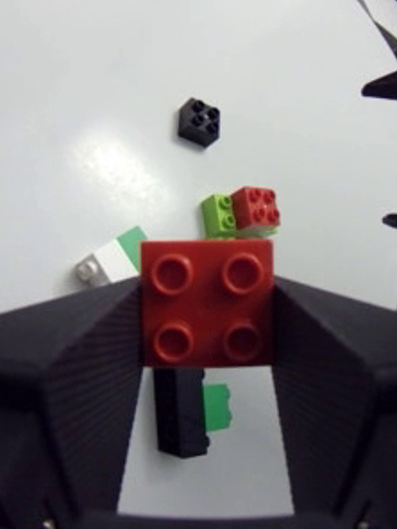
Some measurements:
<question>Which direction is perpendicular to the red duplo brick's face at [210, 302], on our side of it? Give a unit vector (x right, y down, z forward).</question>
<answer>x=-0.03, y=0.02, z=-1.00</answer>
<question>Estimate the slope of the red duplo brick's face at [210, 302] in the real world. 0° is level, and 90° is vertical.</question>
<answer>38 deg</answer>
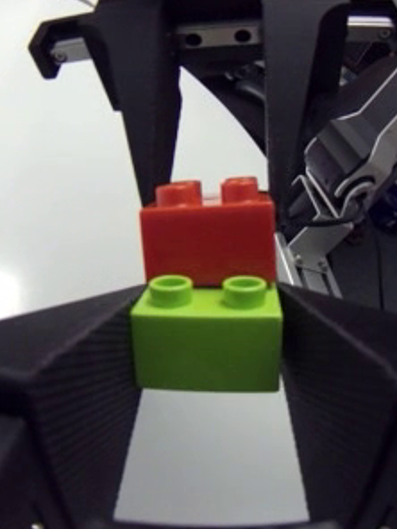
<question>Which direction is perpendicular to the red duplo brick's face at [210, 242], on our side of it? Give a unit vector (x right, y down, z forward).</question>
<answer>x=-0.08, y=0.37, z=-0.93</answer>
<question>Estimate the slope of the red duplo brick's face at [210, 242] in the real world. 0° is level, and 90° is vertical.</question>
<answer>71 deg</answer>
